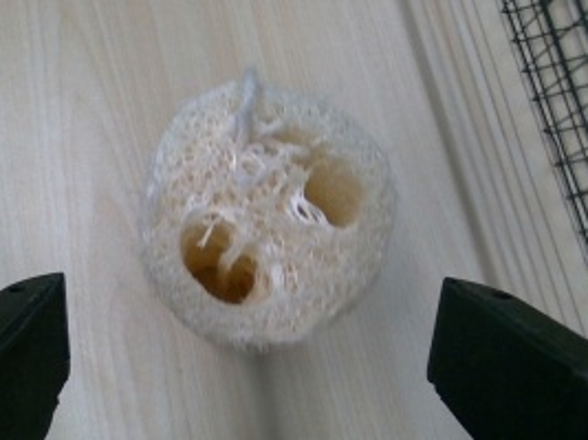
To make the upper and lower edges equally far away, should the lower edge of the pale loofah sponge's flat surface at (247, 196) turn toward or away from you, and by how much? turn it away from me by 4 deg
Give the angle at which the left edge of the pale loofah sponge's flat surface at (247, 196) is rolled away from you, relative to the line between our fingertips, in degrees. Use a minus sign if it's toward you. -1
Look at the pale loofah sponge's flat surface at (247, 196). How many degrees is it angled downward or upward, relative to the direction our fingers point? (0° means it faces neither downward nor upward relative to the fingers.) up by 14 deg
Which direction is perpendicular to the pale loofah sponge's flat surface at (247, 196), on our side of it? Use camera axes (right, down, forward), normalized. x=0.22, y=-0.03, z=-0.98
